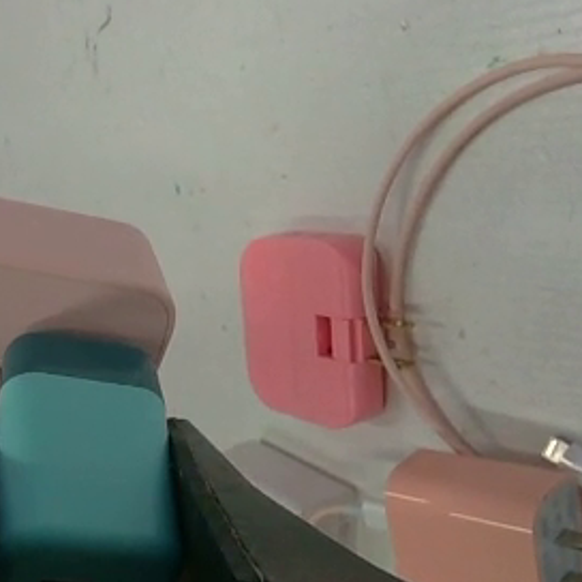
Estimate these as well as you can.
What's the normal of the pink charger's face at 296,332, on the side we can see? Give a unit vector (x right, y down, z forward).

x=-0.72, y=0.18, z=-0.67

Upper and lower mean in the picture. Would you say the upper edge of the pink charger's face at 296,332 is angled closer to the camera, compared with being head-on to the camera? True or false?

True.

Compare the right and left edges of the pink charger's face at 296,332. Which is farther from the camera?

Left.

